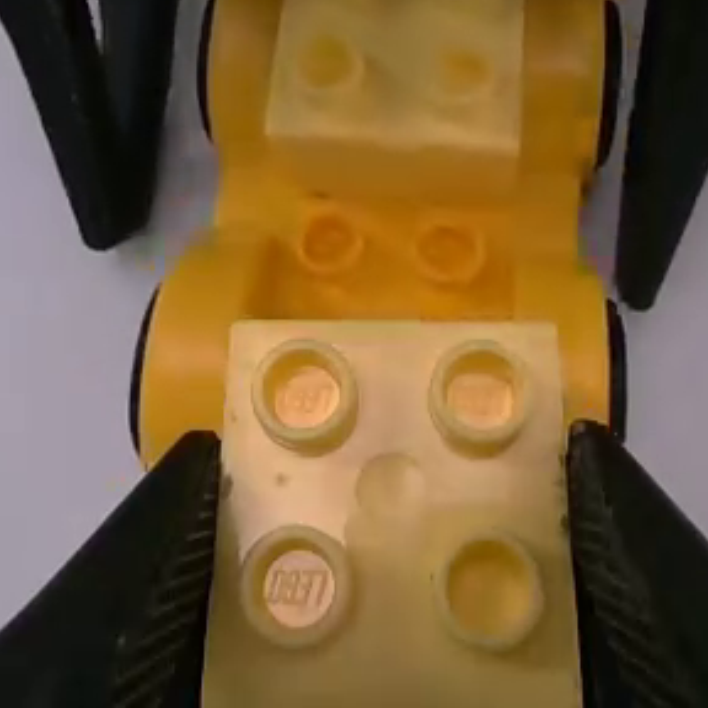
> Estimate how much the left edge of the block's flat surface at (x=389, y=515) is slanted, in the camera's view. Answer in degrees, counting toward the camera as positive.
-3
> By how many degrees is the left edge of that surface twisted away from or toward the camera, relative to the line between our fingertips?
away from the camera by 2°
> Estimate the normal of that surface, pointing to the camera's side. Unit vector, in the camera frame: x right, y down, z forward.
x=-0.08, y=-0.27, z=-0.96
